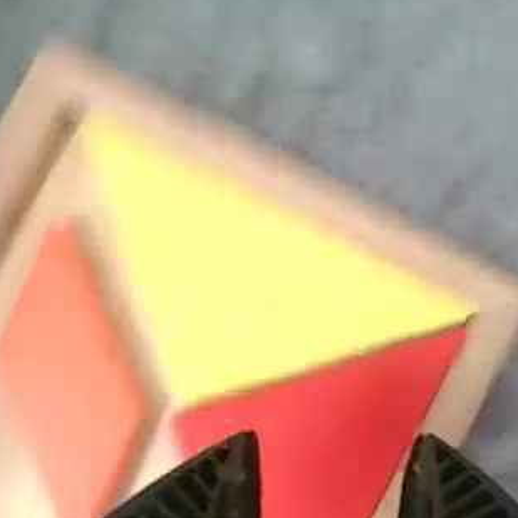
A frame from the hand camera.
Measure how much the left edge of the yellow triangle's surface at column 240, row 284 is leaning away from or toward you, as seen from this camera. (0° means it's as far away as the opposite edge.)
away by 4 degrees
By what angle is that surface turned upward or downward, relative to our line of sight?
up by 6 degrees
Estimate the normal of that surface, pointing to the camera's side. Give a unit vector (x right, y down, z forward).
x=-0.05, y=-0.14, z=-0.99
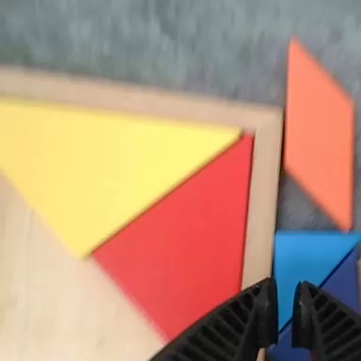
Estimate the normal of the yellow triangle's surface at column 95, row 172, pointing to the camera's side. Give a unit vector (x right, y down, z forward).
x=-0.13, y=-0.26, z=-0.96
